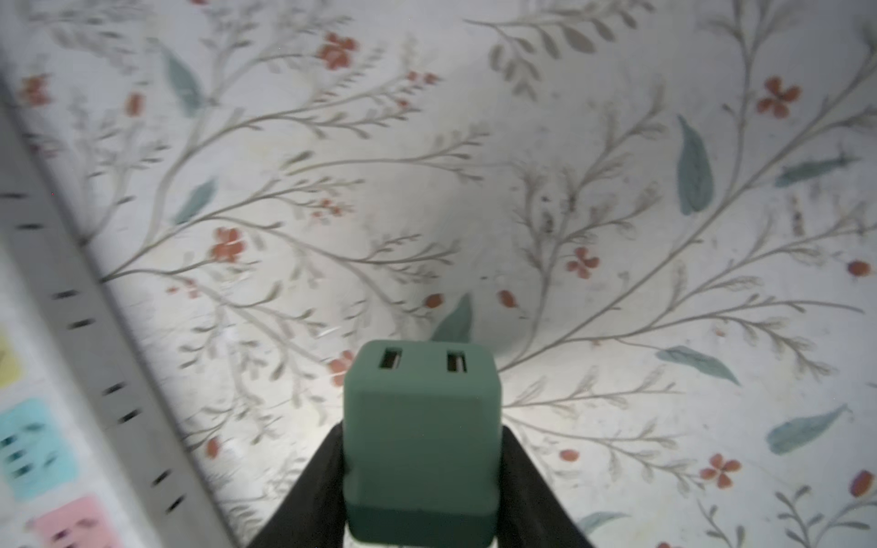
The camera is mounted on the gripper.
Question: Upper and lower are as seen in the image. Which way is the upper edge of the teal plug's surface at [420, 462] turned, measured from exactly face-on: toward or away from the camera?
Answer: toward the camera

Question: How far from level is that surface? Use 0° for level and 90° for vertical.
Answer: 3°

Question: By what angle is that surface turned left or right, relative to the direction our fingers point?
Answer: 4° left

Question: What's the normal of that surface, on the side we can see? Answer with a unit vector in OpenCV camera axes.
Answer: [0.00, 0.11, -0.99]

